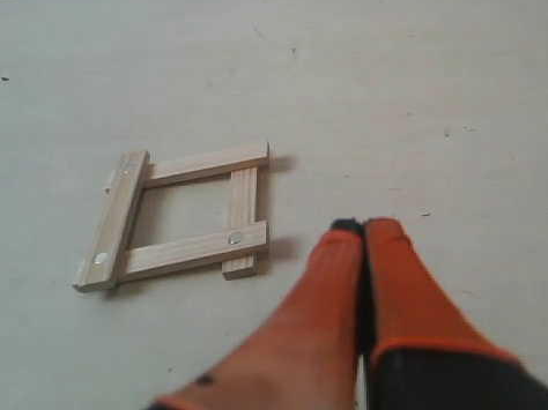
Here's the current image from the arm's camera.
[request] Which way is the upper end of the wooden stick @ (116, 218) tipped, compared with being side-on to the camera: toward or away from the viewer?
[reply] Away.
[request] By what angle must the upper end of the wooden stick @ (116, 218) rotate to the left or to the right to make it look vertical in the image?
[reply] Turn it left by 16°.
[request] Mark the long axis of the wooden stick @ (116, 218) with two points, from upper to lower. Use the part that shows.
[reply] (137, 148) and (94, 293)
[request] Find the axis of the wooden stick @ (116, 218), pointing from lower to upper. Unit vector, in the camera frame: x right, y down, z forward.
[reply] (-0.02, -0.70, 0.71)
